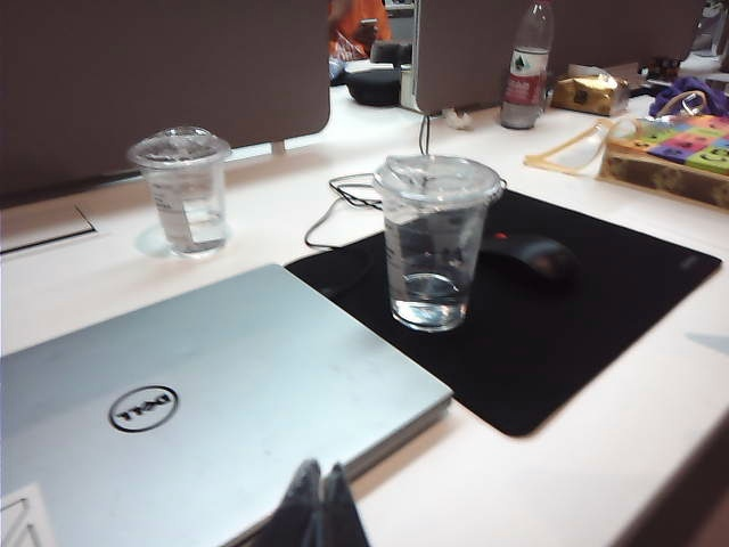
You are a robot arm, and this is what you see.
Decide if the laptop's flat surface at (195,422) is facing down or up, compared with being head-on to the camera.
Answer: up
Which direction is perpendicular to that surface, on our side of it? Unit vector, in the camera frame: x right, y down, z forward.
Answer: x=0.01, y=-0.86, z=-0.50
